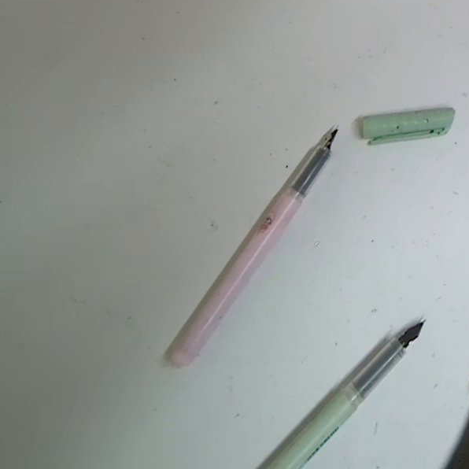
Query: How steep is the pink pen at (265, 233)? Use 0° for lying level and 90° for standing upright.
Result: 4°.
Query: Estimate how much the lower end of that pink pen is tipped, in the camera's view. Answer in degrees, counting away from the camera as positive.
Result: -5
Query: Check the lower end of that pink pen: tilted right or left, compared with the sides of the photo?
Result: Left.
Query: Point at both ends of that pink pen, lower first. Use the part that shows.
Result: (173, 364) and (337, 129)
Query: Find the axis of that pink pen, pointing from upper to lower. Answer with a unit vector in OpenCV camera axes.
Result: [-0.55, 0.83, -0.06]
